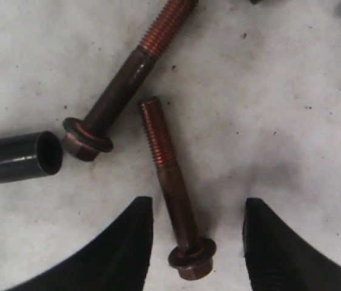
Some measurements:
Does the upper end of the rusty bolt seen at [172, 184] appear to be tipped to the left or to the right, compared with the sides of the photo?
to the left
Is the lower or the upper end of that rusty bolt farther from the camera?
the lower end
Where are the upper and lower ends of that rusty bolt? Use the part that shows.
[147, 98] and [199, 278]
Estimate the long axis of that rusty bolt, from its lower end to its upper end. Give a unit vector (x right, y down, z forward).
[-0.27, -0.95, -0.13]
